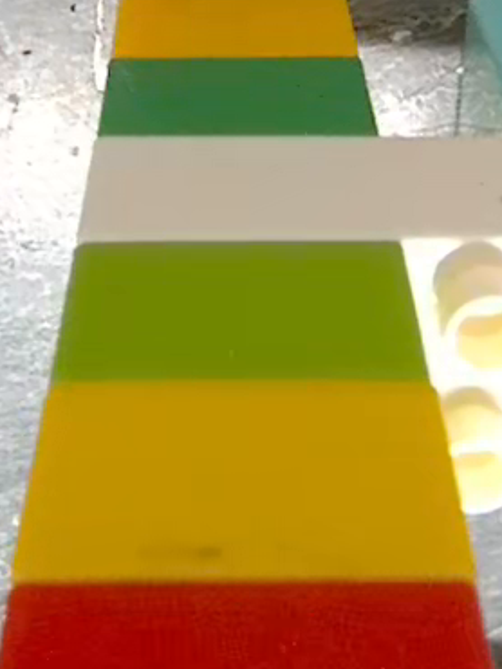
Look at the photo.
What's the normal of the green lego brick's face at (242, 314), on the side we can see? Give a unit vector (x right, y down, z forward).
[0.02, -0.79, -0.61]
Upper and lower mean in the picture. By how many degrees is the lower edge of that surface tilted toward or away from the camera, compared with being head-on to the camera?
toward by 53°
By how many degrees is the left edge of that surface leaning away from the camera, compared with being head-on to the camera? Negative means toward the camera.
-1
